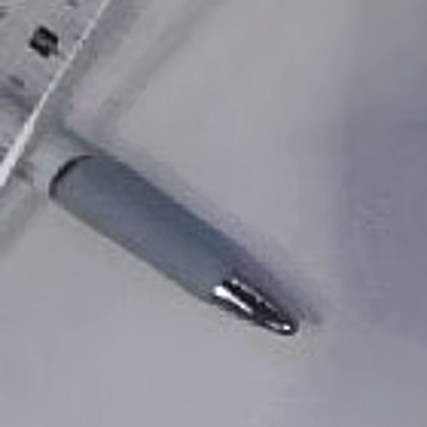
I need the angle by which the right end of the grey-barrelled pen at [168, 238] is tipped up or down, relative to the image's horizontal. 35 degrees down.
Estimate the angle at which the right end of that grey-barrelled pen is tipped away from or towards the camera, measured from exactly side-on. 22 degrees towards the camera.
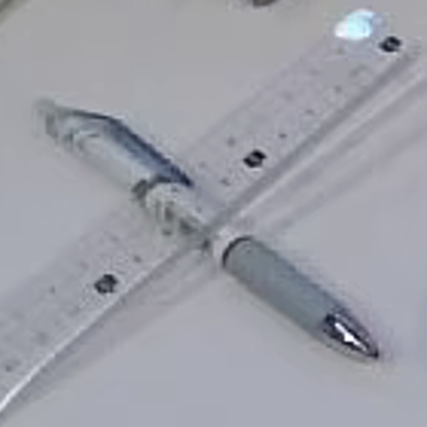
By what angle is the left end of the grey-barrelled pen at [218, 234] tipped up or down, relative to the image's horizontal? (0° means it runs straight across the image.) 39 degrees up.
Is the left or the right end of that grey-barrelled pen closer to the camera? The right end.
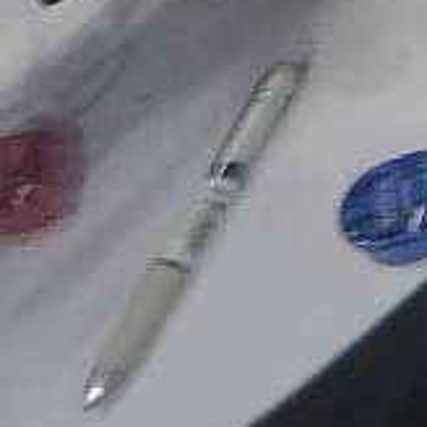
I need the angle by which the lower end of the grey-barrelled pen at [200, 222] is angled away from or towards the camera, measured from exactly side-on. 5 degrees towards the camera.
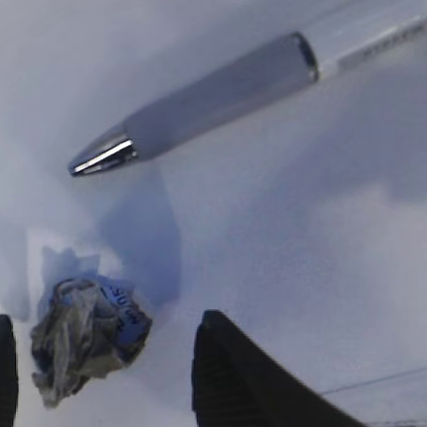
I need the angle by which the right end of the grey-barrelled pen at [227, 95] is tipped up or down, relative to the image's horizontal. 25 degrees up.
